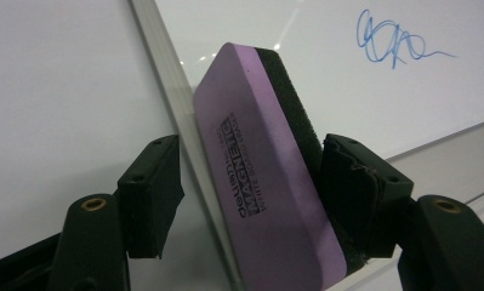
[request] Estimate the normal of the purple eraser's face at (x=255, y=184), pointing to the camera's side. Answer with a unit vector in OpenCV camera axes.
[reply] [-0.79, 0.04, -0.61]
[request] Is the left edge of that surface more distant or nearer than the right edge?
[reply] More distant.
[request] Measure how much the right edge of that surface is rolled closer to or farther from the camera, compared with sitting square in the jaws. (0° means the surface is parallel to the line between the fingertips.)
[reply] 55° closer to the camera.
